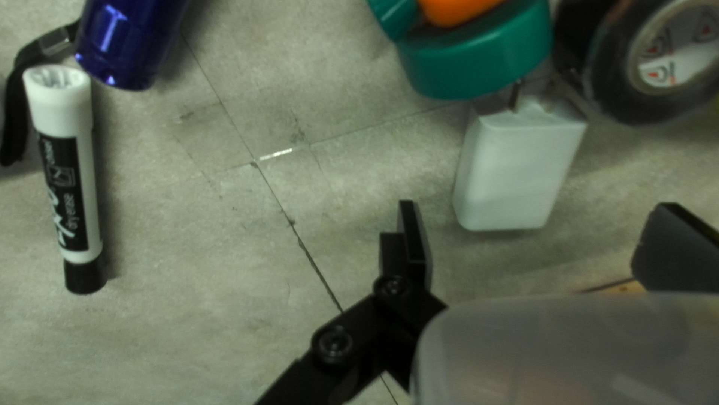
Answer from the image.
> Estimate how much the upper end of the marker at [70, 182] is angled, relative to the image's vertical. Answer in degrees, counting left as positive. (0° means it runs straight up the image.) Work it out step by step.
Ends: upper [52, 64]; lower [87, 294]
Result: 9
